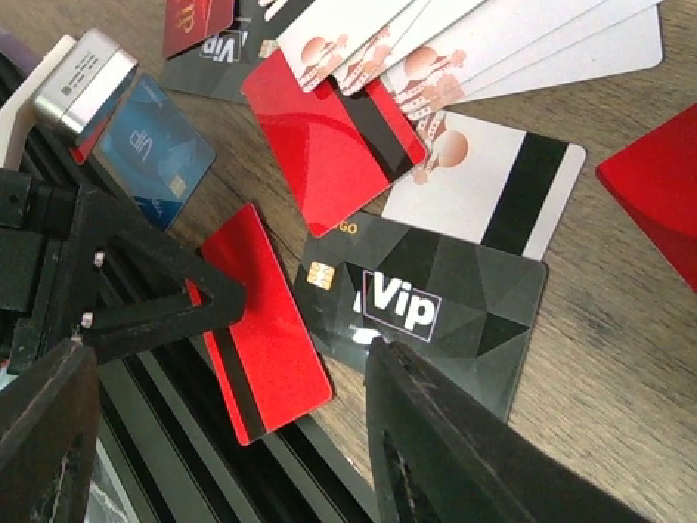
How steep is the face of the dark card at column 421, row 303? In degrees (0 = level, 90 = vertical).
0 degrees
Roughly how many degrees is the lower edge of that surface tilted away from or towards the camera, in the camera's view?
towards by 1 degree
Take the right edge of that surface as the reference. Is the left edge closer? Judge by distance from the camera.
no
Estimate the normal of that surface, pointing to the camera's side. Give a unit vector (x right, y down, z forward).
(-0.53, -0.08, -0.84)
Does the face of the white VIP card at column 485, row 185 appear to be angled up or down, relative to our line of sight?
up
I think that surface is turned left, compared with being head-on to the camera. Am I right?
yes
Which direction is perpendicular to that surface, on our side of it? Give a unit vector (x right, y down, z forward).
(-0.52, -0.07, -0.85)
